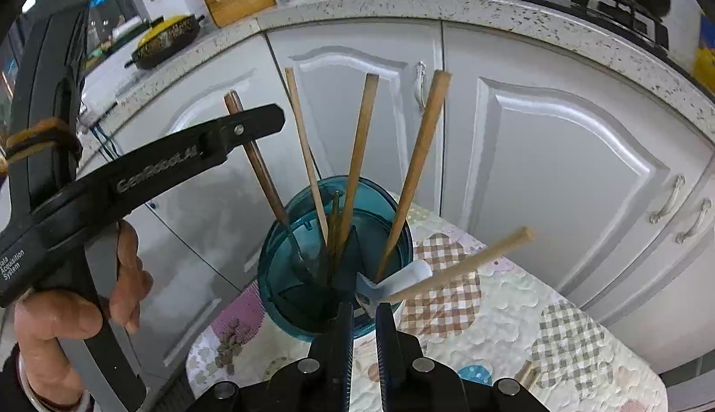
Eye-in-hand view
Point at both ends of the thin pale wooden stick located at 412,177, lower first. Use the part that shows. 377,283 and 444,71
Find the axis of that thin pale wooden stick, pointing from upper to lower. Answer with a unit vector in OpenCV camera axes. x=-0.14, y=0.77, z=0.62
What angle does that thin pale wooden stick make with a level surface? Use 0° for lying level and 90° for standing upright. 69 deg
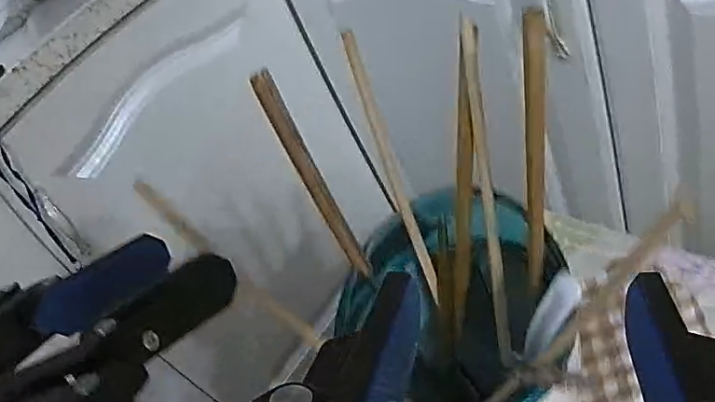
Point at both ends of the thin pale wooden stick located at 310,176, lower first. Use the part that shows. 368,277 and 258,73
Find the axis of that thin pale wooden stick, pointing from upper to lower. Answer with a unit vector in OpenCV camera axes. x=0.47, y=0.85, z=0.22
